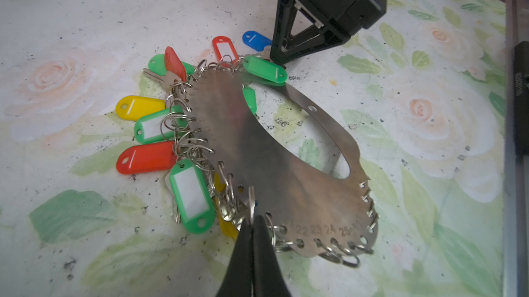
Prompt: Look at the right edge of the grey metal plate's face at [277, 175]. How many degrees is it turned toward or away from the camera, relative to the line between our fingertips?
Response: Away from the camera by 14°

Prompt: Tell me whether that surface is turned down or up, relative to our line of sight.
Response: Up

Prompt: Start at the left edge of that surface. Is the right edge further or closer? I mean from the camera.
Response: Further

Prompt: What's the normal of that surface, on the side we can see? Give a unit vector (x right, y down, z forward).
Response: (0.29, -0.55, -0.79)

